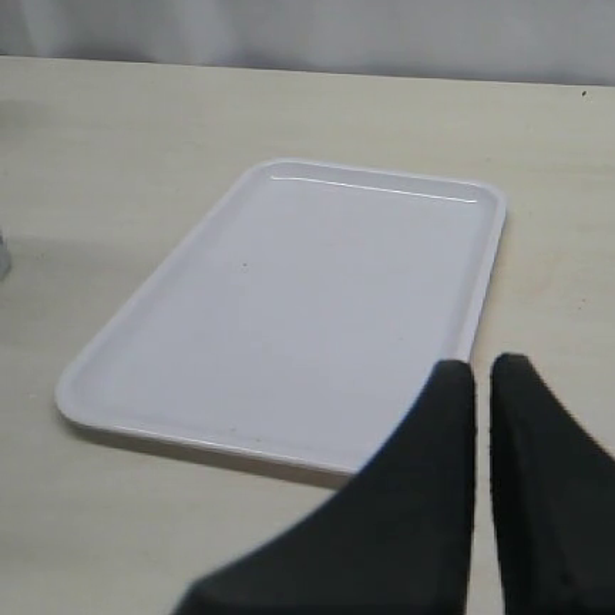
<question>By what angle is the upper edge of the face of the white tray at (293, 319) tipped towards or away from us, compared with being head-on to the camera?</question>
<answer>48° away</answer>
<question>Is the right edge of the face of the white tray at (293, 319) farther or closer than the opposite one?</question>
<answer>closer</answer>
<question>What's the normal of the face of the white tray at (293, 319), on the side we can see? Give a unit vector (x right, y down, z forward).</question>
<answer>x=-0.10, y=-0.75, z=-0.65</answer>
